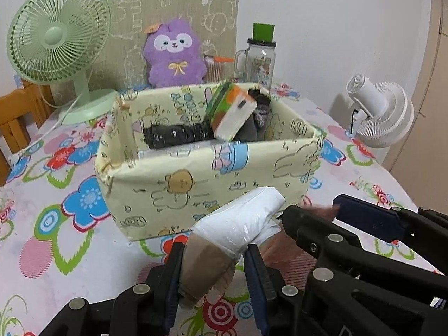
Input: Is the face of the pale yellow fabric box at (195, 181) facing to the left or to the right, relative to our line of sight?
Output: to the right
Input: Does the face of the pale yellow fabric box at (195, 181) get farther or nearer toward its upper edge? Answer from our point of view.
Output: nearer
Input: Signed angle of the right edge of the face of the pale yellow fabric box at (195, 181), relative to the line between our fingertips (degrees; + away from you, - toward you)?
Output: 16
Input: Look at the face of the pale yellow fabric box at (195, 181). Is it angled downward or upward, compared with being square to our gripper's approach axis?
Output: downward
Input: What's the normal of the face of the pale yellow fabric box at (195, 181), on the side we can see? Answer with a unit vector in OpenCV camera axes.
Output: [0.31, 0.66, -0.69]
